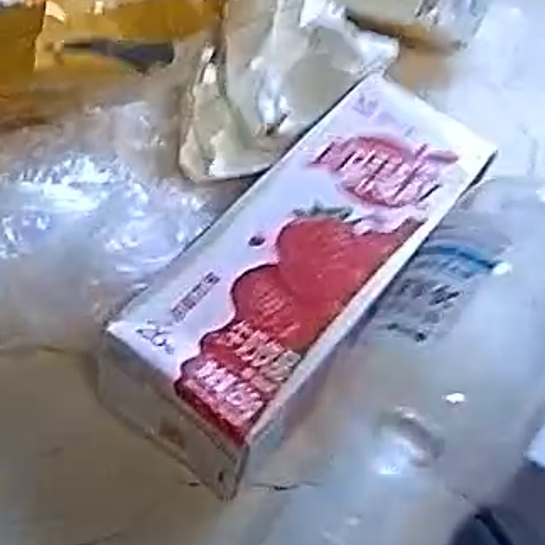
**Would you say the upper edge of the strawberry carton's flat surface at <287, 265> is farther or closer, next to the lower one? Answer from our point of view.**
farther

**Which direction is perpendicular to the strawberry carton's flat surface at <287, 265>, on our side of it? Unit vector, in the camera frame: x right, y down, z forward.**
x=0.14, y=-0.56, z=-0.82

